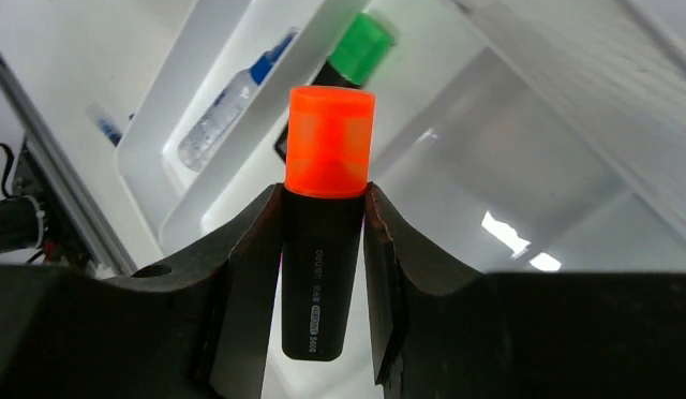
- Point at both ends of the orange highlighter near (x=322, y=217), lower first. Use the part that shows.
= (x=313, y=360) and (x=330, y=87)
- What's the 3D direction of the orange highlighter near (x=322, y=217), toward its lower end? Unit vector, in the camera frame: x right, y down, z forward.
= [-0.07, 0.92, 0.38]
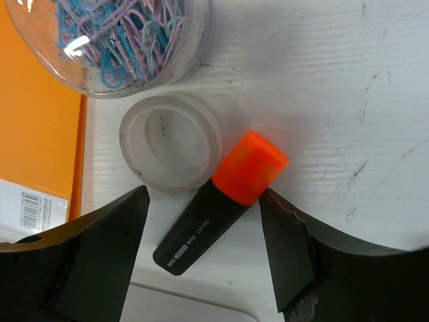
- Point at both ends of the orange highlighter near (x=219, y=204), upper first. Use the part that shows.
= (x=271, y=143) and (x=163, y=269)
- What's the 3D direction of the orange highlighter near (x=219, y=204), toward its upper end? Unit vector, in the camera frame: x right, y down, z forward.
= [0.56, -0.73, -0.38]
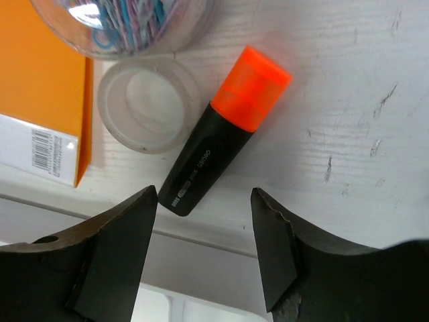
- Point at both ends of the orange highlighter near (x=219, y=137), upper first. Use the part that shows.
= (x=272, y=60) and (x=169, y=209)
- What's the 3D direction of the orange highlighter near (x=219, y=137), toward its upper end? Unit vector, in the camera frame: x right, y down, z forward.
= [0.51, -0.71, -0.49]
